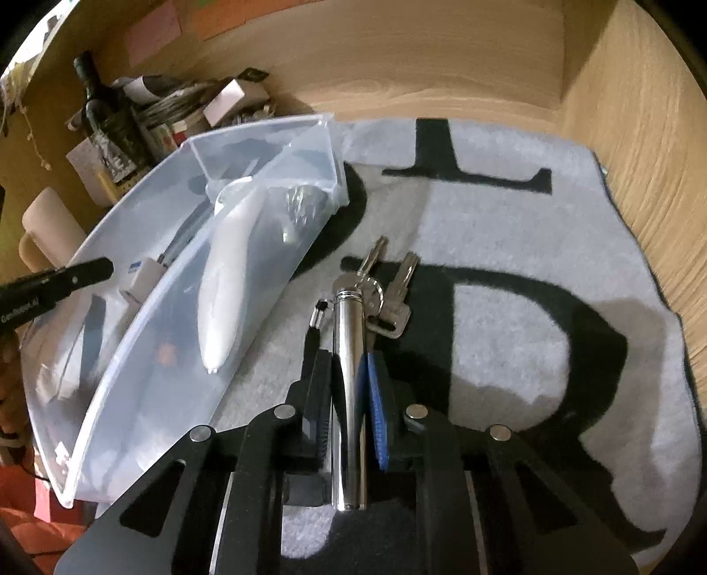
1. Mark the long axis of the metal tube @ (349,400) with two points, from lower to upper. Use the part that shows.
(348,510) and (349,288)
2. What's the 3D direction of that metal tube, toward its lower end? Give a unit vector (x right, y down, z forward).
x=0.01, y=0.81, z=-0.59
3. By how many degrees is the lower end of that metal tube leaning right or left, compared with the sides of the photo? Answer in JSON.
{"direction": "none", "degrees": 0}
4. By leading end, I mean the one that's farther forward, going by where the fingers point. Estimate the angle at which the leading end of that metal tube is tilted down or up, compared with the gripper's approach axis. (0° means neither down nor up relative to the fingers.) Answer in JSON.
{"direction": "up", "degrees": 41}
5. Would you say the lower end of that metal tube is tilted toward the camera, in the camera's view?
Yes
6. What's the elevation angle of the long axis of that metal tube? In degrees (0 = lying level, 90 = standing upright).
1°
